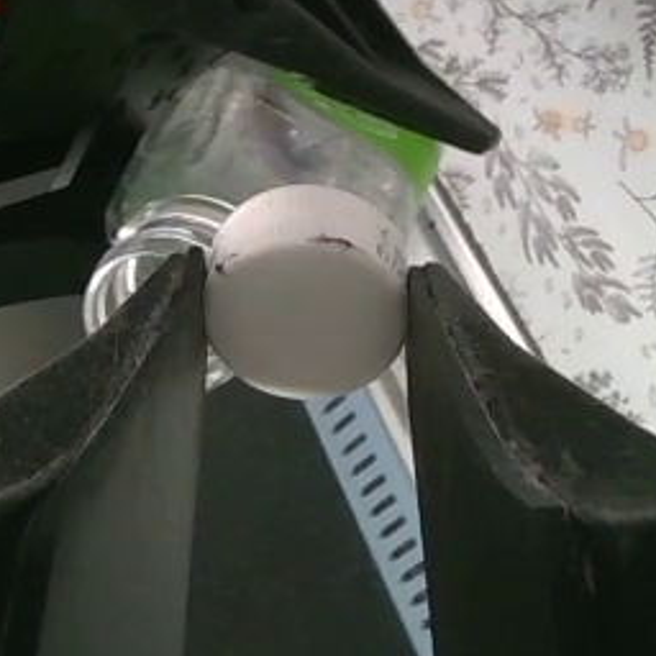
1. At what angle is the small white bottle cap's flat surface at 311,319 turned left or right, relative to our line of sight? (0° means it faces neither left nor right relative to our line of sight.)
0 degrees.
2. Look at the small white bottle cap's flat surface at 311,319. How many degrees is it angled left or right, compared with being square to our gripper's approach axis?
1 degree right.
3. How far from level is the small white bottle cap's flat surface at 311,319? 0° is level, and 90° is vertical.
53 degrees.
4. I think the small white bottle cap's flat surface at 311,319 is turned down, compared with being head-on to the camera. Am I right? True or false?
True.
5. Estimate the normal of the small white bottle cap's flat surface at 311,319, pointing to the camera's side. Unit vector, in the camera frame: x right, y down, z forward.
x=0.01, y=0.57, z=-0.82
